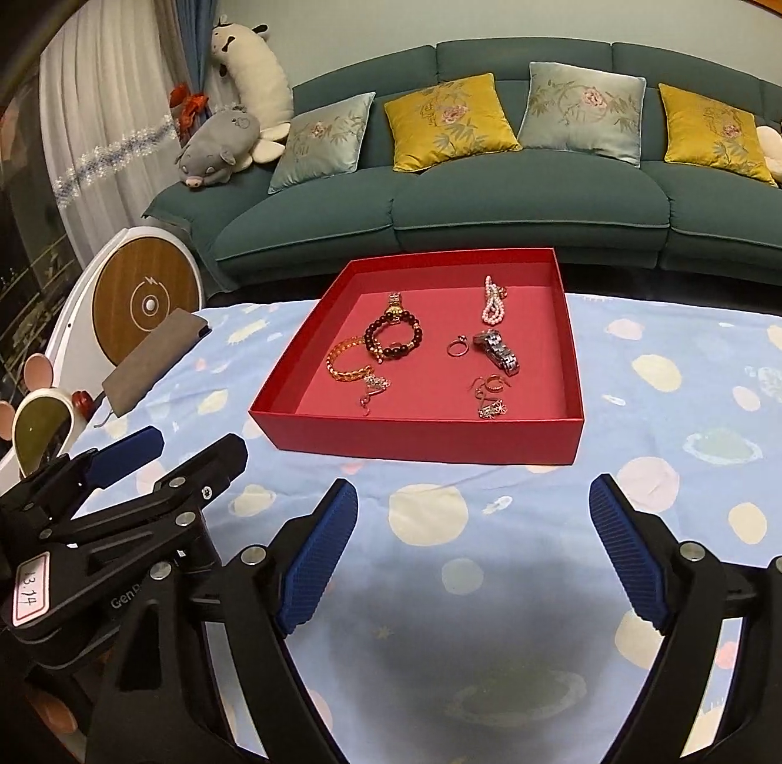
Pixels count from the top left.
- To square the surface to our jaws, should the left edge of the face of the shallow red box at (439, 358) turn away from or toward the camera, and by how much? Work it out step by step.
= Normal (right, down, forward): (-0.25, -0.69, -0.67)
Line between the fingertips: (0.98, 0.00, -0.22)
Result: Turn it toward the camera by 6°
